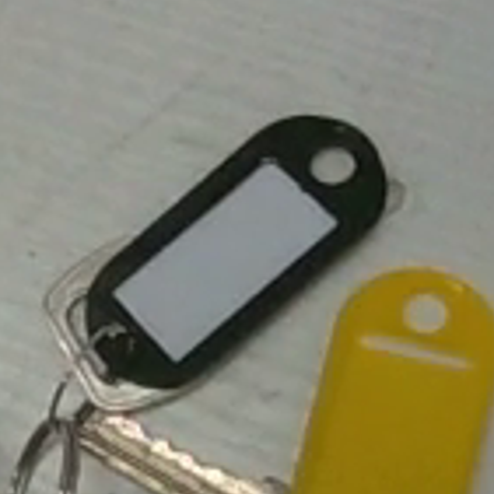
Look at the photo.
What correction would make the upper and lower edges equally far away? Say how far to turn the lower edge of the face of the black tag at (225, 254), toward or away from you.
turn it 13° away from me
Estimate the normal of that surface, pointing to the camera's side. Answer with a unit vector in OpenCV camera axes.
x=-0.05, y=-0.23, z=-0.97
